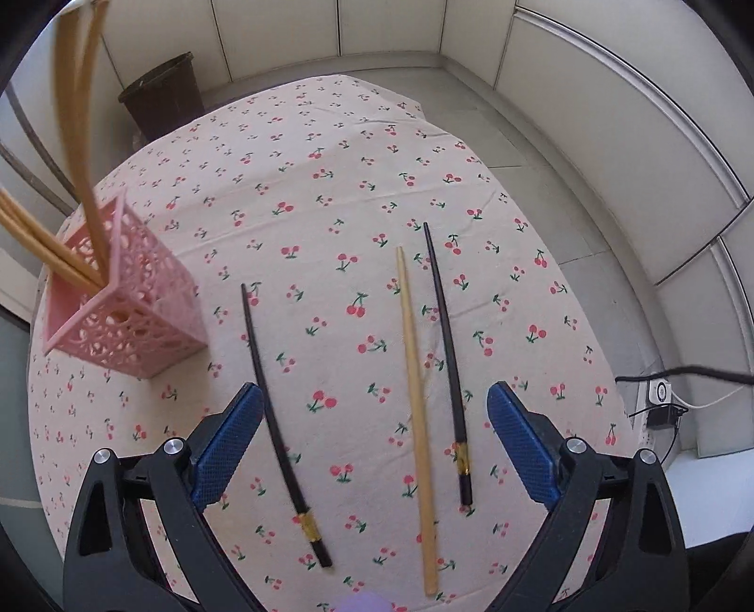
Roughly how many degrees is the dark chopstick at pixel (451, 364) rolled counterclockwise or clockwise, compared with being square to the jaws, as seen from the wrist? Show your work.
Ends: upper (425, 222); lower (466, 506)
Axis, lower to upper (right, down, forward): x=-0.08, y=-0.92, z=0.38
Fingers: x=-0.01, y=-0.26, z=0.97
Result: Counterclockwise by 6°.
